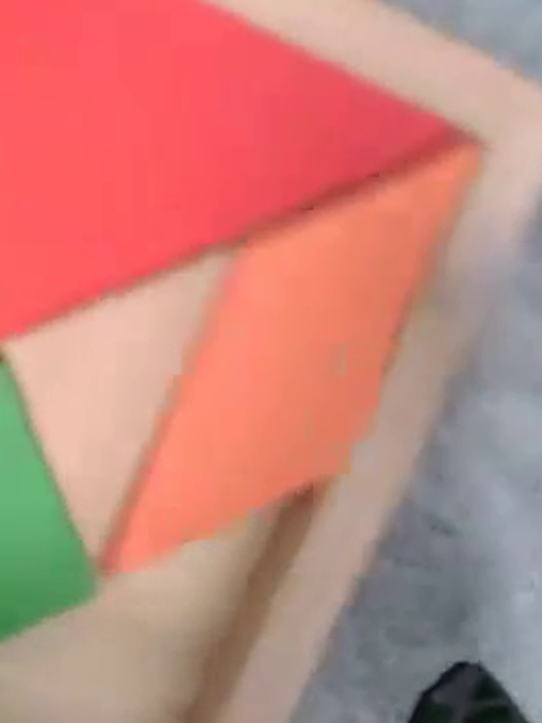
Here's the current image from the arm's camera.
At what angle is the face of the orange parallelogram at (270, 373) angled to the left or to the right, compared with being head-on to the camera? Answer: 25° right
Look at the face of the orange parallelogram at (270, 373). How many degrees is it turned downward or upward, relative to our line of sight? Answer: 3° down
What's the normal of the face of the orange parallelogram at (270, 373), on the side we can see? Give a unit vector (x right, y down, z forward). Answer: x=0.43, y=0.04, z=-0.90
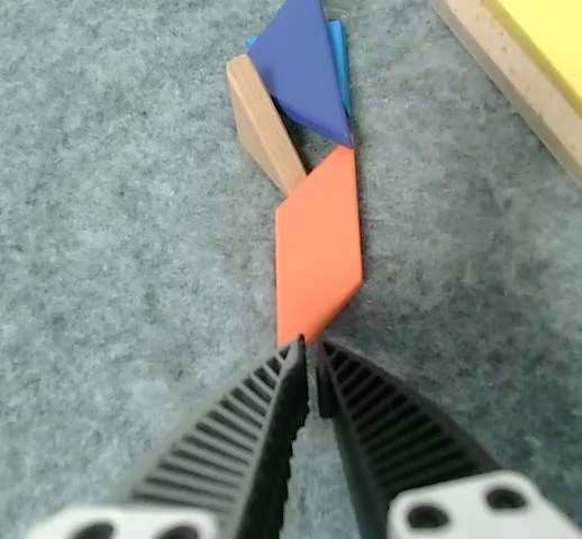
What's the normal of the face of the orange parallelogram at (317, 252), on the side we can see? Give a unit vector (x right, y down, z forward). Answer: x=-0.23, y=-0.25, z=-0.94
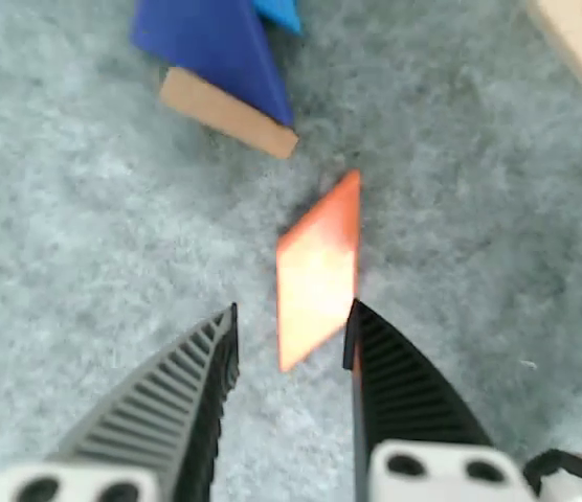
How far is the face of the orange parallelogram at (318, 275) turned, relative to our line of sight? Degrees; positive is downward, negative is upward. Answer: 26
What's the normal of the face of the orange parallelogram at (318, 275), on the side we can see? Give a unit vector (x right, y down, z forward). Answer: x=0.02, y=0.38, z=-0.92
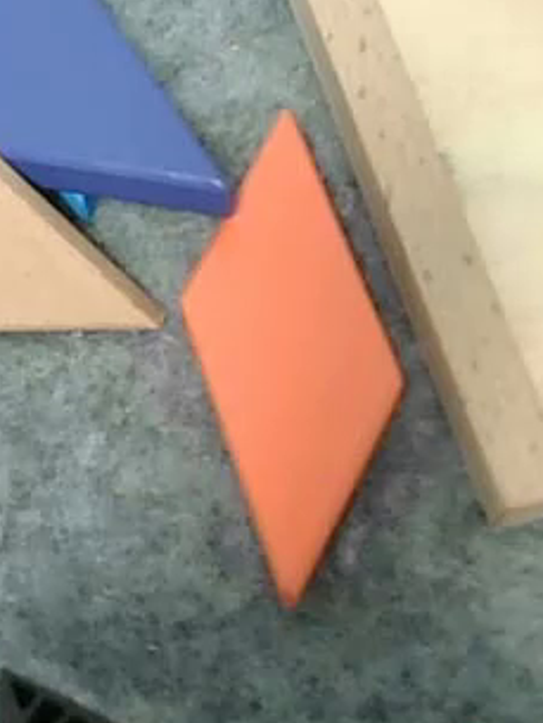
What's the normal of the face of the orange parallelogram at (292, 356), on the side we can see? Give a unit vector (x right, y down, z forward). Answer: x=-0.28, y=-0.36, z=-0.89
